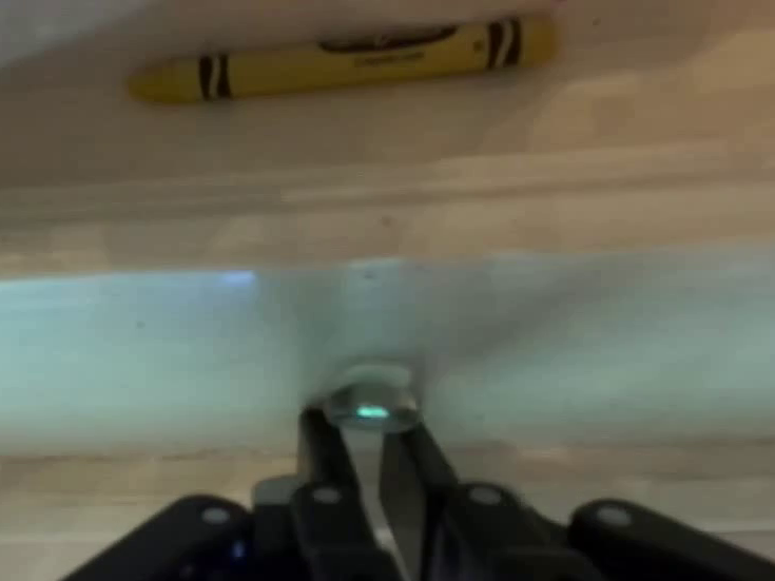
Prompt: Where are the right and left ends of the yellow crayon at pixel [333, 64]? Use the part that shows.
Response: [556, 39] and [129, 87]

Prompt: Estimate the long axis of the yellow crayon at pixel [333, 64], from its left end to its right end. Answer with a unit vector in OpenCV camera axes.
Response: [1.00, -0.05, 0.05]

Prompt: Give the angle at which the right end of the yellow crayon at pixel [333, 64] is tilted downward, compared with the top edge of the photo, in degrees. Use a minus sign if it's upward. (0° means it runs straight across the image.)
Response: -6

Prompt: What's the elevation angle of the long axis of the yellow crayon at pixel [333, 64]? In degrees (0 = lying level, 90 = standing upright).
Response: 1 deg

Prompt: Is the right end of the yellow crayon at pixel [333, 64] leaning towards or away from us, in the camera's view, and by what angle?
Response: 0 deg

